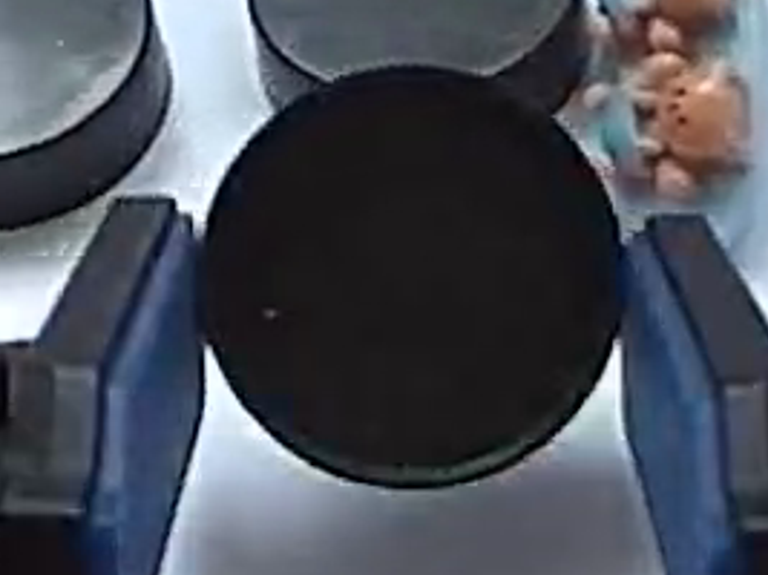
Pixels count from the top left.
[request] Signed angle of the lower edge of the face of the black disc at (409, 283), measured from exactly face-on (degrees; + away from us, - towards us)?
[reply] 3
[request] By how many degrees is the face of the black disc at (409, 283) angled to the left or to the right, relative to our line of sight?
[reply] left by 4 degrees
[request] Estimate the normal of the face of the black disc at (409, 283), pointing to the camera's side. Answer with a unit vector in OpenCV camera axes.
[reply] x=-0.08, y=0.05, z=-1.00
